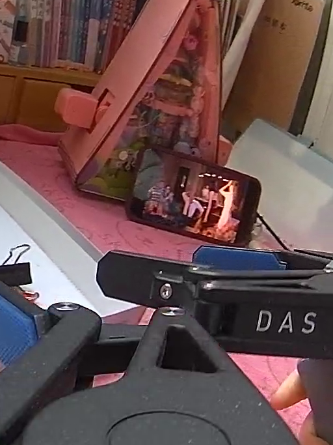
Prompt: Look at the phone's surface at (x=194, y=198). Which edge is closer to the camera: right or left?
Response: The left edge.

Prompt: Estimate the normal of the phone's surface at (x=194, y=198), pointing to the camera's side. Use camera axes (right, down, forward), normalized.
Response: [0.36, 0.14, -0.92]

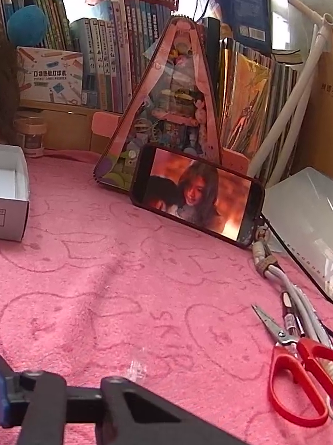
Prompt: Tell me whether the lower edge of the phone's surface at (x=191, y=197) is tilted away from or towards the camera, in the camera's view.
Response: Towards.

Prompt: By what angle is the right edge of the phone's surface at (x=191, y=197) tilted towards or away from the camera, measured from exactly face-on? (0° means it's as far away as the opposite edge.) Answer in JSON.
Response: {"direction": "towards", "degrees": 2}

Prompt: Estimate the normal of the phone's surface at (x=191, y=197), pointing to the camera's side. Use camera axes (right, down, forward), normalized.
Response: [-0.10, -0.09, -0.99]

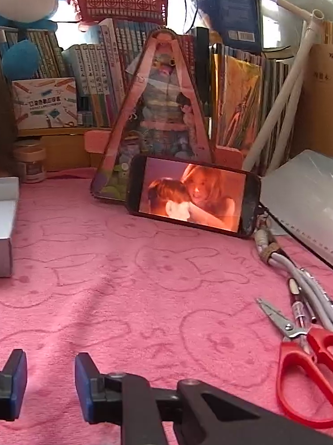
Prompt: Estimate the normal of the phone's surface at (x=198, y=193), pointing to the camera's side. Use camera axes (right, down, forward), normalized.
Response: [-0.18, -0.04, -0.98]

